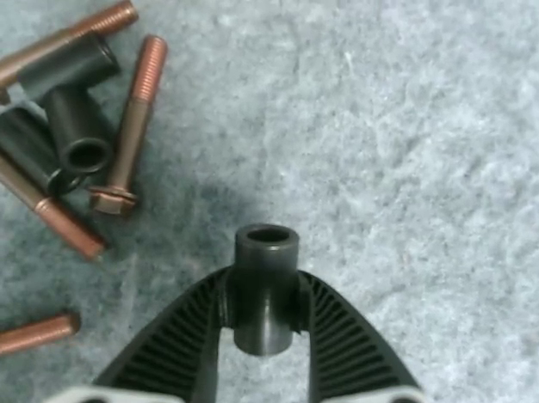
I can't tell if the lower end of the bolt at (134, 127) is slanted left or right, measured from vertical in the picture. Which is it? Left
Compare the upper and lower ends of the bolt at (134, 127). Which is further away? The upper end
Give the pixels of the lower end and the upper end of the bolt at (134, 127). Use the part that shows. (111, 214) and (158, 37)
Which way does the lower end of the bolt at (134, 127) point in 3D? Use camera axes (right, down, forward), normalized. [-0.18, 0.96, -0.19]
